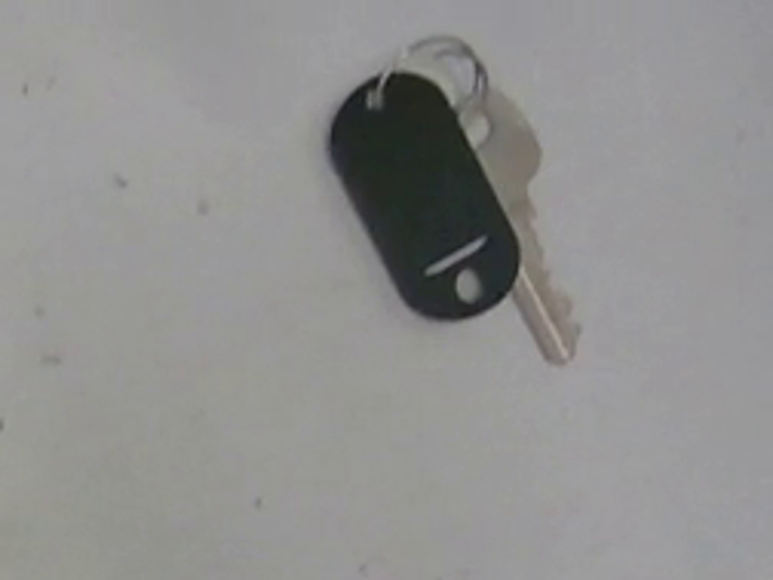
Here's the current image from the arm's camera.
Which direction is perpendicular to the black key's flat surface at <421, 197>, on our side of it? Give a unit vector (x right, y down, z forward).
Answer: [0.47, -0.20, -0.86]
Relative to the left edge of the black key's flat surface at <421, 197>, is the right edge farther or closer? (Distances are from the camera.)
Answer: Farther
